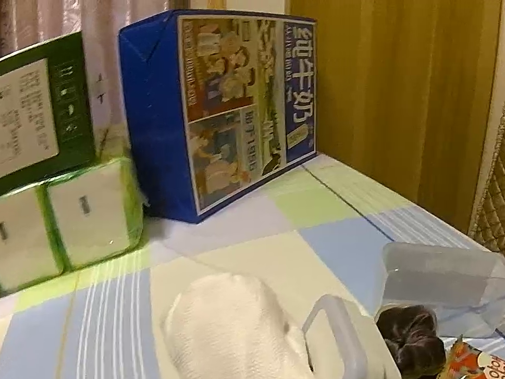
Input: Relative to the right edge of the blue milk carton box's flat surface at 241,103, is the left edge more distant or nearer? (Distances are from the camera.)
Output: Nearer.
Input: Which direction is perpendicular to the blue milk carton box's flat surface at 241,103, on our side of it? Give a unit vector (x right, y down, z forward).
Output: x=0.81, y=0.11, z=-0.58
